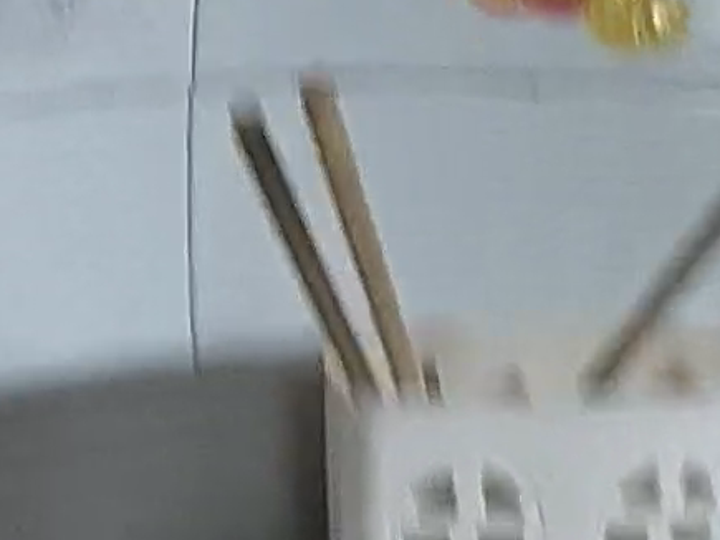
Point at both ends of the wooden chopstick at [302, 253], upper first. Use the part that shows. [240, 107] and [368, 399]
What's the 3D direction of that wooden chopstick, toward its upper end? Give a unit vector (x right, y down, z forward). [-0.32, -0.77, -0.55]
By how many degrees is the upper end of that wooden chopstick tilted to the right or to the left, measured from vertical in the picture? Left by 24°.
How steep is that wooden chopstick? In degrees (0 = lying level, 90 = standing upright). 62°.
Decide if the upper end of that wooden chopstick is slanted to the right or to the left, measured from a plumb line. Left.
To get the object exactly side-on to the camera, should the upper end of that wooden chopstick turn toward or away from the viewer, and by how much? Turn it away from the viewer by 32°.
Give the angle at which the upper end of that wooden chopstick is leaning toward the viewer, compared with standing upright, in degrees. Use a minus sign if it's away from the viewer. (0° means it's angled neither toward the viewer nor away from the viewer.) 21
